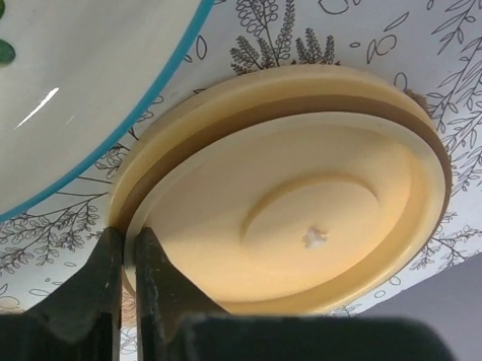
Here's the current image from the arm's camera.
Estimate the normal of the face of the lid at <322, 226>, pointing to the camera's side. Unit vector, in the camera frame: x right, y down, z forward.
(0.28, 0.65, -0.70)
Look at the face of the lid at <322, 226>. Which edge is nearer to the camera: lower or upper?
the upper edge
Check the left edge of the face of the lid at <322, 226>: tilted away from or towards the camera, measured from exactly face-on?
towards the camera
